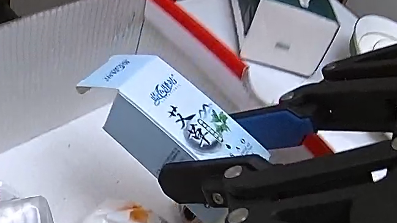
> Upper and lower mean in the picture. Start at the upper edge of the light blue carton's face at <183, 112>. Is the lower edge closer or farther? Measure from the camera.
Closer.
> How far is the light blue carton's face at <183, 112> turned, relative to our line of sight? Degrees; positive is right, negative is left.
21
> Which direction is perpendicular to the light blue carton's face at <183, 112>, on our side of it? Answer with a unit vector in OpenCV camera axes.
[0.34, -0.52, -0.78]
